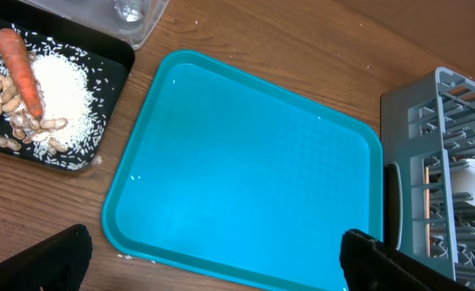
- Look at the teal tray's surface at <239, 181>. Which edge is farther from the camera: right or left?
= right
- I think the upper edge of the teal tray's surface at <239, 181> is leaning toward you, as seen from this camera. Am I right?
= no
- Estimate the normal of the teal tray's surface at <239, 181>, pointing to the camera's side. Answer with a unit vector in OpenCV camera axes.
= [0.37, -0.30, -0.88]
